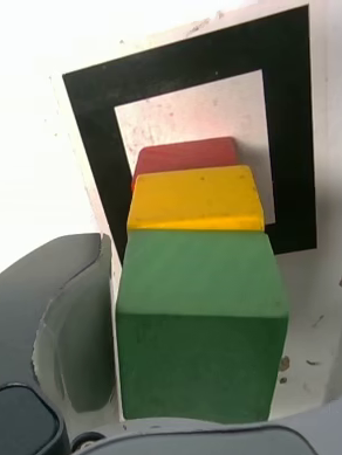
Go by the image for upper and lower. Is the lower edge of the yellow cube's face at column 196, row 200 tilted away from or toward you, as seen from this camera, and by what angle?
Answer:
63 deg toward me.
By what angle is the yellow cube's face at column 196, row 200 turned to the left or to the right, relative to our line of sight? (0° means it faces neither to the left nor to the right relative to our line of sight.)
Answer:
6 deg to the left.
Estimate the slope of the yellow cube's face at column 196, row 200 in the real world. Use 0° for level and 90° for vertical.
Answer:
89 deg.
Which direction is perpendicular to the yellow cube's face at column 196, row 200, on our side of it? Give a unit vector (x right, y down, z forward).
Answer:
[-0.07, -0.86, -0.50]
